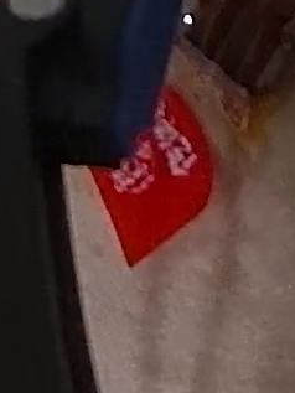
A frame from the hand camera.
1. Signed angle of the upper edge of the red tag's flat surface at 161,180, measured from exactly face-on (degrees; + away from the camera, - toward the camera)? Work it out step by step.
Normal (right, down, forward): x=-0.60, y=0.05, z=-0.80
Result: -2
